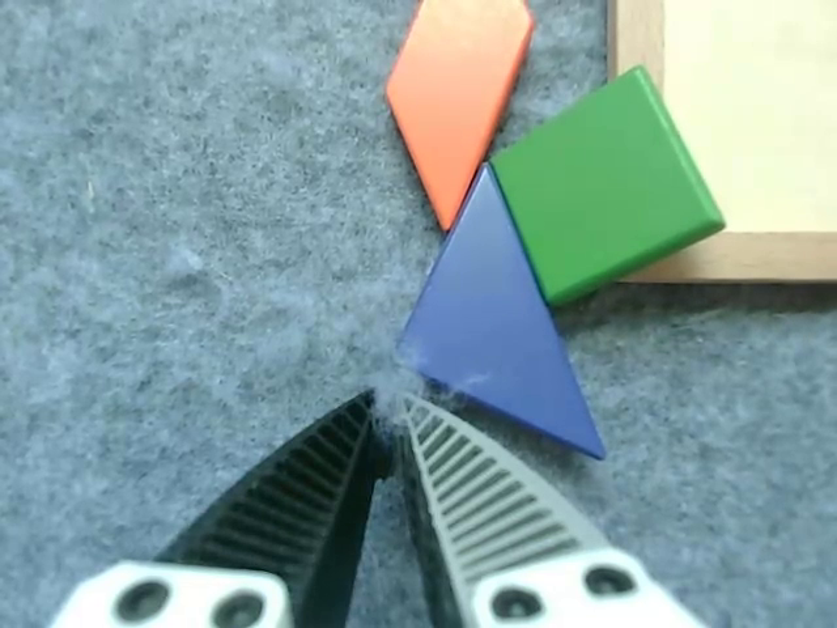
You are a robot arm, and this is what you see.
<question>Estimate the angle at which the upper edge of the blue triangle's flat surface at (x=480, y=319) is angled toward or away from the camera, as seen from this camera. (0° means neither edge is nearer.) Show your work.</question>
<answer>Normal (right, down, forward): [-0.02, -0.11, -0.99]
Result: 6 degrees away.</answer>
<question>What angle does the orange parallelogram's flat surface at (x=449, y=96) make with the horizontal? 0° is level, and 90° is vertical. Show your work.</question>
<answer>Normal (right, down, forward): [-0.11, -0.05, -0.99]
Up: [-0.07, -0.05, -1.00]
Result: 2 degrees.</answer>
